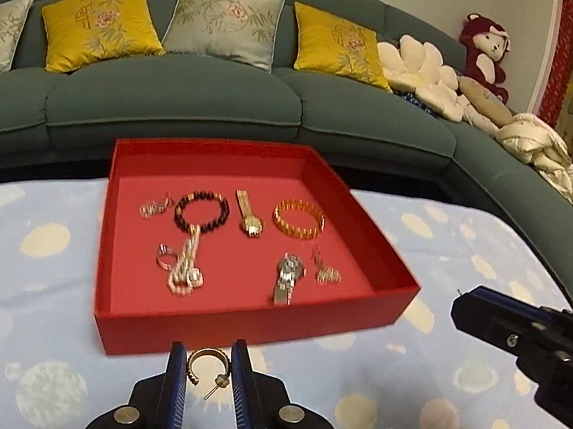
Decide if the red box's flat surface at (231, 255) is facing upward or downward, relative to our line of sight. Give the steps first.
Normal (right, down, forward): [0.26, -0.79, -0.55]
Result: Up
